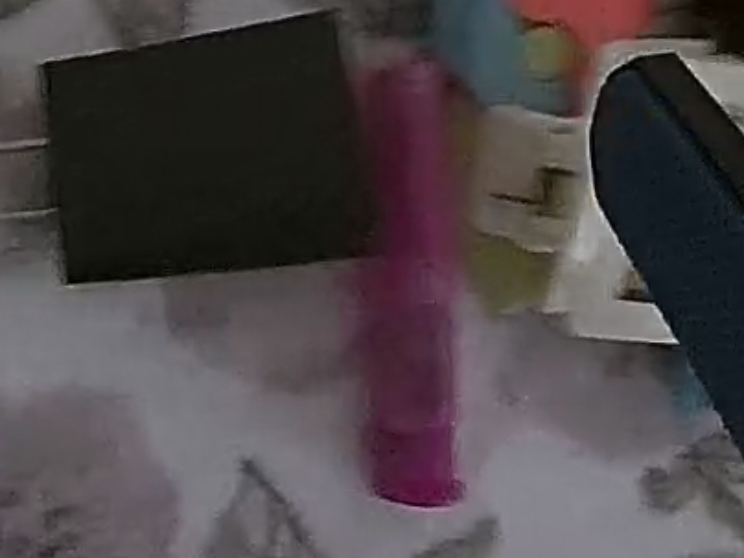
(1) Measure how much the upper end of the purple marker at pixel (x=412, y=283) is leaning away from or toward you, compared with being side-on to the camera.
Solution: toward by 7 degrees
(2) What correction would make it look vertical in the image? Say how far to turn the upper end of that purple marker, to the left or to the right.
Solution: turn it left by 1 degree
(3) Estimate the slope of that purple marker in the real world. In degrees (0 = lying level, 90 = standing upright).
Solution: 5 degrees
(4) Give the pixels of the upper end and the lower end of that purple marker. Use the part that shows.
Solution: (x=410, y=55) and (x=405, y=508)
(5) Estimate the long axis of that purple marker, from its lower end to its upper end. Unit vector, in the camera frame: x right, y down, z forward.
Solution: [-0.01, -0.99, -0.12]
